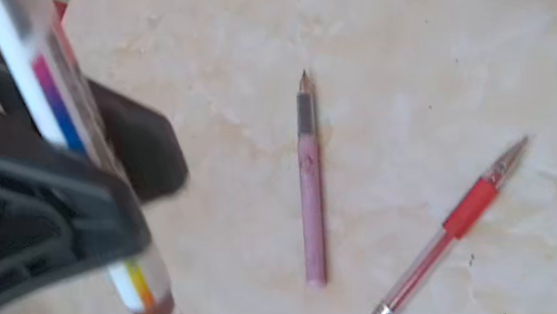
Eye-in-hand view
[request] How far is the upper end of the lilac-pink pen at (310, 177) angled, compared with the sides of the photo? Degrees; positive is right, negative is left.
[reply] -3
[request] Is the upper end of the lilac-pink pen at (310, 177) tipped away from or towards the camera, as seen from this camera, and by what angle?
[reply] 17 deg away
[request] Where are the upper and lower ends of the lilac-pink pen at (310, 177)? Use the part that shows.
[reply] (304, 71) and (316, 286)
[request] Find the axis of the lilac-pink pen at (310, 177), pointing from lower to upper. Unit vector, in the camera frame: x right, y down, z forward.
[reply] x=-0.03, y=-0.95, z=0.32
